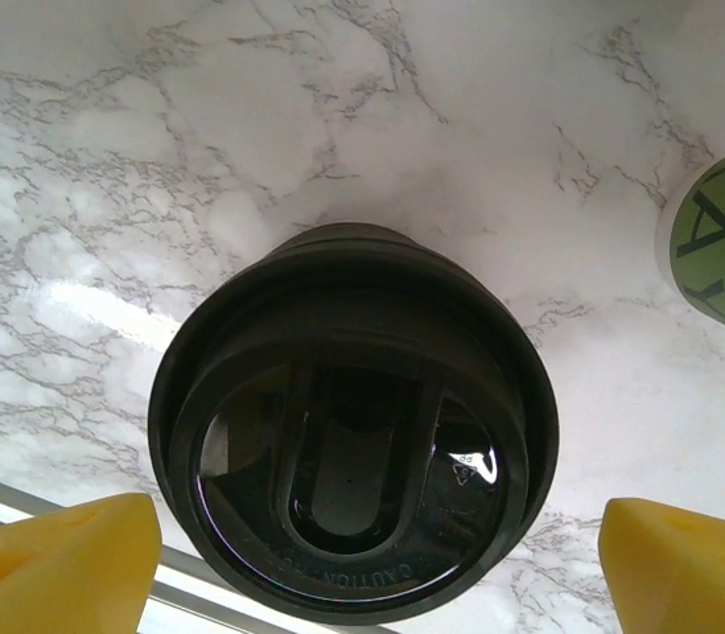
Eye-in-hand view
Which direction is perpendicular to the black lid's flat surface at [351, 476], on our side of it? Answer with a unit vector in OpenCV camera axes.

(-0.03, 0.33, -0.94)

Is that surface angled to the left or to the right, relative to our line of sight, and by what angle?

3 deg left

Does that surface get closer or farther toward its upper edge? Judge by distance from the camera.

closer

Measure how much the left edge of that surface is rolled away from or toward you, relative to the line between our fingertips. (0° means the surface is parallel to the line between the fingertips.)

0 deg

